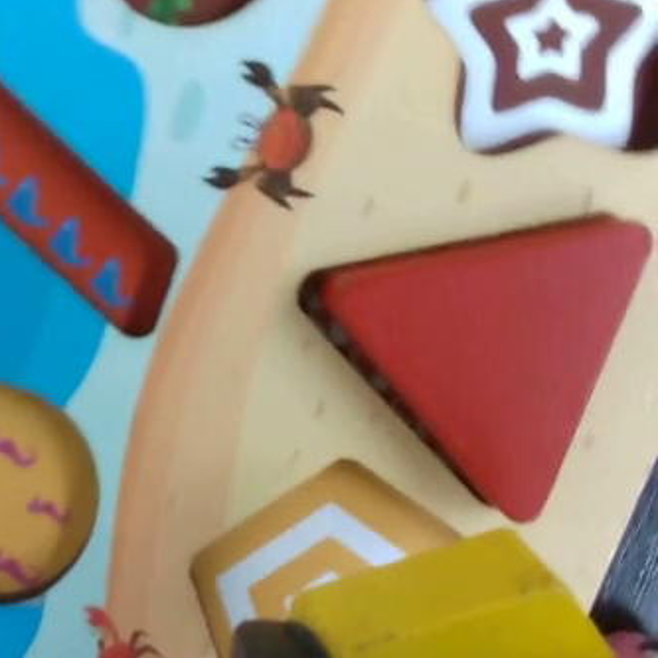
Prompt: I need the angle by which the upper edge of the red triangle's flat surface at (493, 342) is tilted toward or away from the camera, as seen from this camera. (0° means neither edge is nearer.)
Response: 6 degrees toward the camera.

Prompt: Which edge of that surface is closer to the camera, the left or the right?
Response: The left edge.

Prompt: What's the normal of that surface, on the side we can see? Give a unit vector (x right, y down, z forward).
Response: x=0.21, y=0.09, z=-0.97

